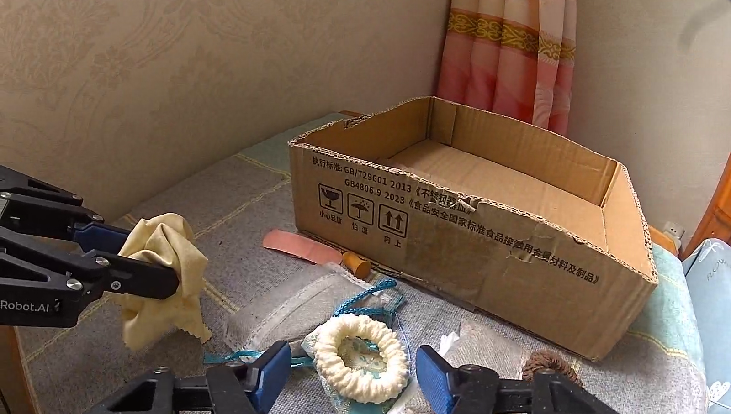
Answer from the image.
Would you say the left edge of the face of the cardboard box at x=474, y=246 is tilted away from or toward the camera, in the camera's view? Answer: away from the camera
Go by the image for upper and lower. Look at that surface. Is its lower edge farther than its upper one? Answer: yes
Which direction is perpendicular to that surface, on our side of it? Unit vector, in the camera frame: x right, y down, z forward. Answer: (-0.53, 0.43, -0.73)
